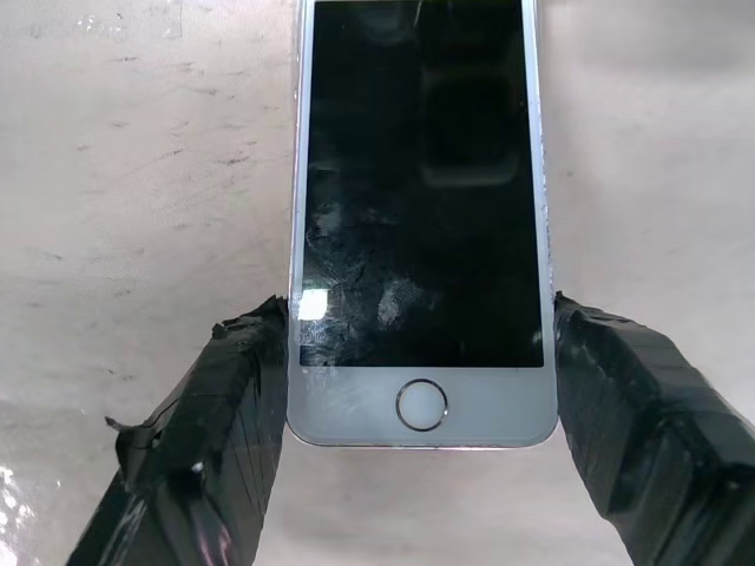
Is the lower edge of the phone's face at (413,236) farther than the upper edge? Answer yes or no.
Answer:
No
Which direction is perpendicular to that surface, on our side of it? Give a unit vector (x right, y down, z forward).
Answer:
(-0.04, -0.13, -0.99)
